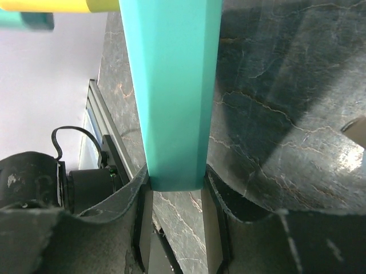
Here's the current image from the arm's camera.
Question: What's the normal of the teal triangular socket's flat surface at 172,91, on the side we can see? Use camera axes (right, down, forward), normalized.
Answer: [0.10, 0.60, -0.80]

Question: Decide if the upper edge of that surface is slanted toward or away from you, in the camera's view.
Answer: Toward.

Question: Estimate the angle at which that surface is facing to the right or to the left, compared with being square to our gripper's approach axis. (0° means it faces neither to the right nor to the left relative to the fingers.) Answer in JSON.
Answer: {"direction": "right", "degrees": 5}

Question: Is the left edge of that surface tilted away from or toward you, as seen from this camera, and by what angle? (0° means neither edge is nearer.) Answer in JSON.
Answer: {"direction": "toward", "degrees": 4}

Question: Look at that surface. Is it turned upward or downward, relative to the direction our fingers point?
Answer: Up.

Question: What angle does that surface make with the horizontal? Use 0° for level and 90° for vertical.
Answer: 69 degrees.

